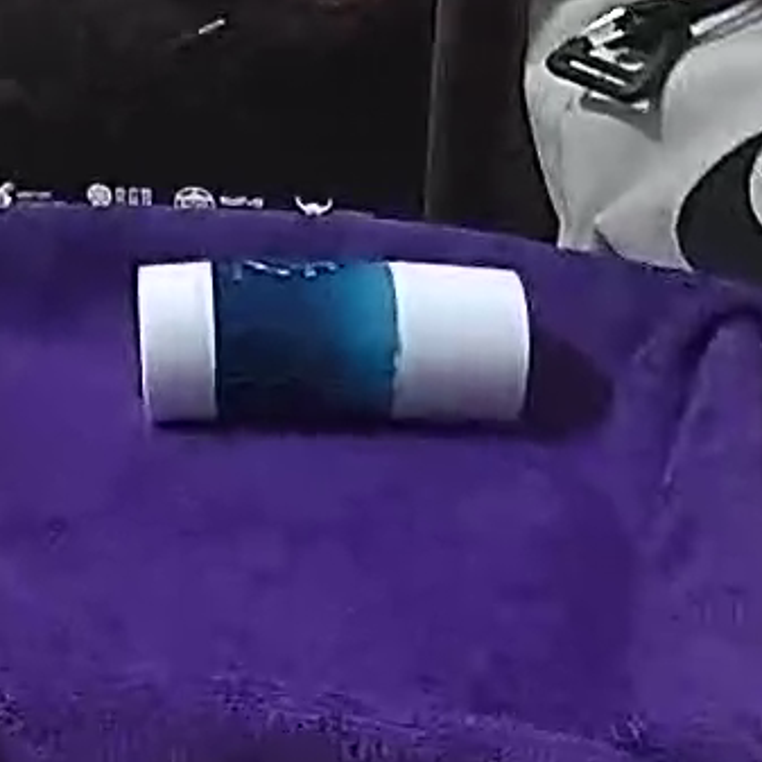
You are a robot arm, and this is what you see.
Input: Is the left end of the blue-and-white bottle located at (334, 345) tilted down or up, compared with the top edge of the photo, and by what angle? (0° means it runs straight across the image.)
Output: 0 degrees.
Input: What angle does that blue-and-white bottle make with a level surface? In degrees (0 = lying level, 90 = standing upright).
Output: 1 degree.
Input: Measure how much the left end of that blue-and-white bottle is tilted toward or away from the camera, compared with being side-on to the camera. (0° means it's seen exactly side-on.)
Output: 5 degrees toward.
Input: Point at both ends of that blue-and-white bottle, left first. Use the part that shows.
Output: (134, 351) and (535, 353)
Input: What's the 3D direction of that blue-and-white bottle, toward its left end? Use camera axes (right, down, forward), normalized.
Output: [-0.99, -0.01, -0.11]
